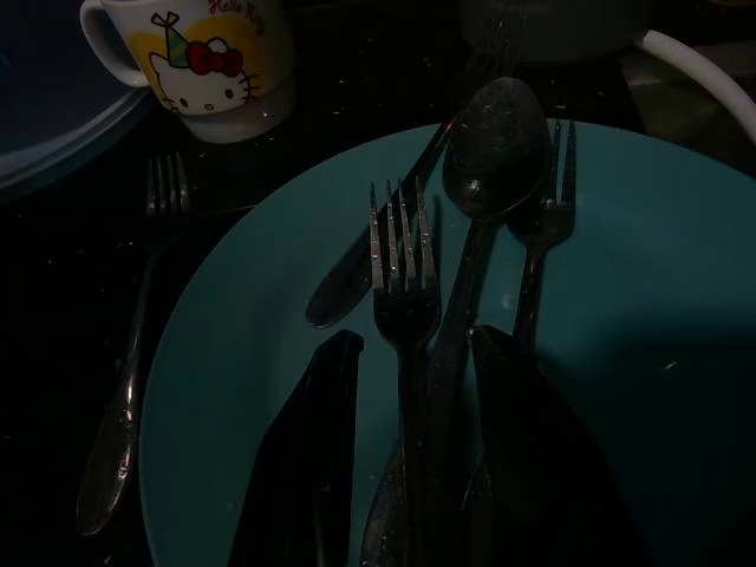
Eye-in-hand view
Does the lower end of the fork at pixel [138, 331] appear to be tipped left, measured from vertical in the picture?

yep

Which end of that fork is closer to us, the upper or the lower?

lower

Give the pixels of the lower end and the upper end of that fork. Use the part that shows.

[93, 534] and [177, 154]

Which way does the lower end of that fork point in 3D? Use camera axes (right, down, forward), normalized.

x=0.12, y=0.78, z=-0.61

